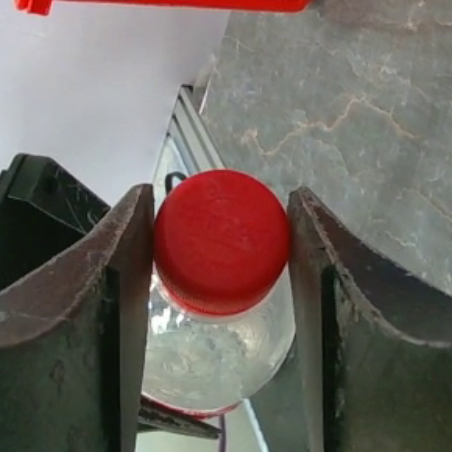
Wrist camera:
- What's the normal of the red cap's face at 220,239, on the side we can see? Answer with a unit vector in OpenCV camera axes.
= (0.04, -0.26, -0.96)
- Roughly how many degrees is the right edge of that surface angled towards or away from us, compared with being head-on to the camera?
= Away from us by 2°
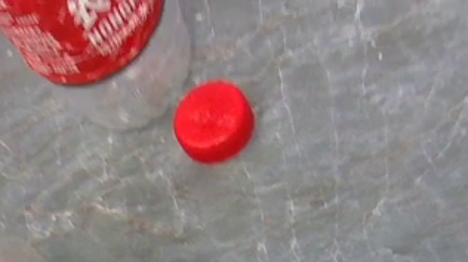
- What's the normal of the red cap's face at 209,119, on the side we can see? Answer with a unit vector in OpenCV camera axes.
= (-0.26, -0.46, -0.85)
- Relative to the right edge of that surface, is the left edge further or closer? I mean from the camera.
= Further
